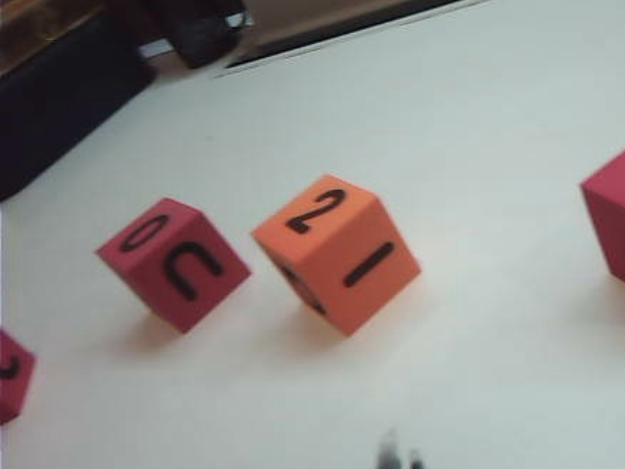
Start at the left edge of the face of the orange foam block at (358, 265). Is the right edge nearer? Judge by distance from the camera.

No

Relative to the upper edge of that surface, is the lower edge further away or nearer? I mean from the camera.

Further away

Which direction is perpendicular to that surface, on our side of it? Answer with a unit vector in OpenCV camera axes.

(0.43, 0.26, -0.86)

